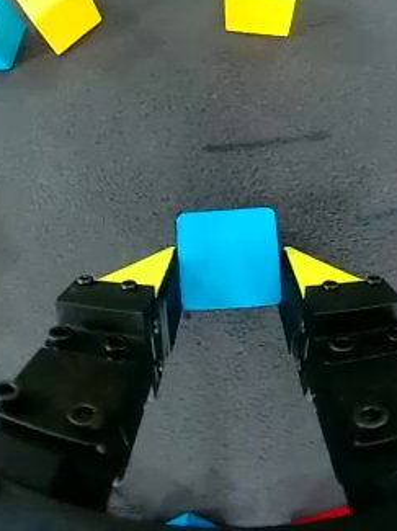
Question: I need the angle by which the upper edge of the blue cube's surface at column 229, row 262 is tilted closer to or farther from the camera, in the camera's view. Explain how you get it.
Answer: Normal (right, down, forward): [-0.10, 0.02, -1.00]
Result: closer by 1°

